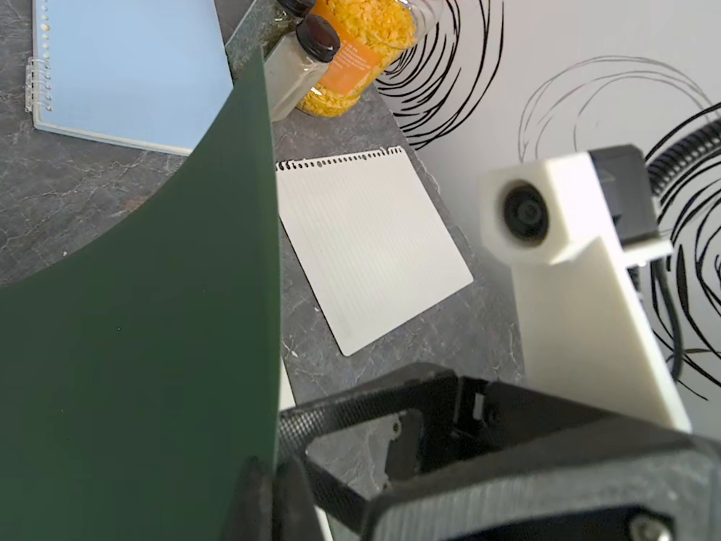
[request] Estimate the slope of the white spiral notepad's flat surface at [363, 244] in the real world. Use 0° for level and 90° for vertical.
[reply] 0 deg
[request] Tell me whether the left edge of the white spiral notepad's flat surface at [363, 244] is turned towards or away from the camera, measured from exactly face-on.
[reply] Towards
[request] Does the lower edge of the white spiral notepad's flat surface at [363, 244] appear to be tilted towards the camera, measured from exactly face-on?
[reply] Yes
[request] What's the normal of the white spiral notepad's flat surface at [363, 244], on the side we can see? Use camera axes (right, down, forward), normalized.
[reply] [0.67, -0.39, -0.64]
